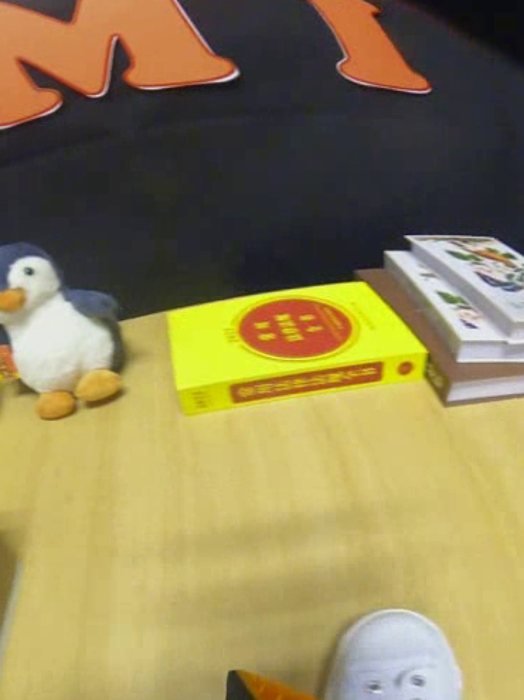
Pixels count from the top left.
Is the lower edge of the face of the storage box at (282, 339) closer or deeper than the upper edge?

closer

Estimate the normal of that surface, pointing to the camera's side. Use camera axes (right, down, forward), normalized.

(-0.11, -0.80, -0.59)

